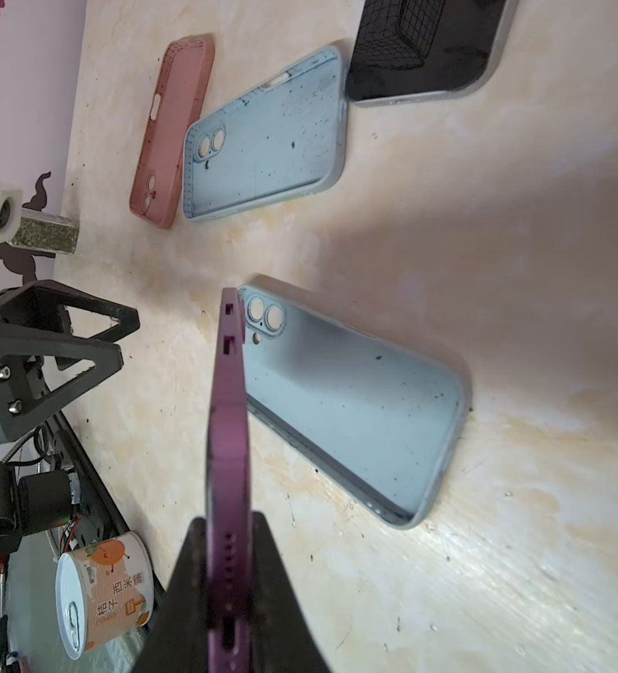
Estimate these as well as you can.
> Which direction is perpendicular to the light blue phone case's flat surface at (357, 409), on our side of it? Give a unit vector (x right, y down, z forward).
[-0.61, -0.02, -0.79]
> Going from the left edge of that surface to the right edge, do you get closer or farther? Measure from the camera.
Closer.
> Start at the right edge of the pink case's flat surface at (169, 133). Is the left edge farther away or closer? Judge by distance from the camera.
Farther away.
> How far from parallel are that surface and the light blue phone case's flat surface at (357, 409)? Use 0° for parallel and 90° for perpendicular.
0 degrees.
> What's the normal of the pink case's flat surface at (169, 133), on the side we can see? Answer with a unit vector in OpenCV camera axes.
[-0.61, -0.02, -0.79]
